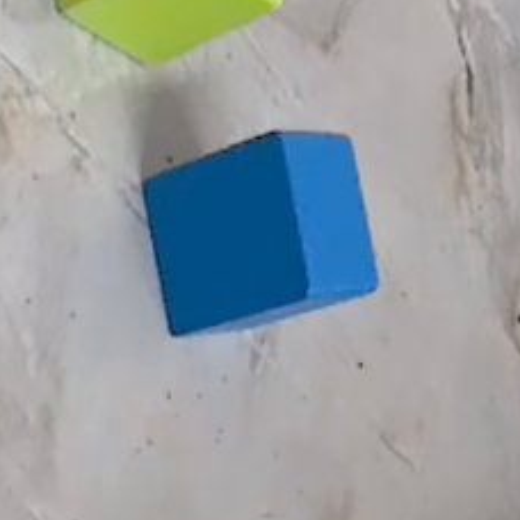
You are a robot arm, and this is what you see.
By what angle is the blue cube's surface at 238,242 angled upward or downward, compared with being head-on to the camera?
3 degrees downward
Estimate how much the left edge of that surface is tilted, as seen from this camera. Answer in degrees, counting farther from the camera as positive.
27
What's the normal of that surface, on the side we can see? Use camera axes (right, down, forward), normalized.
(-0.44, 0.05, -0.90)
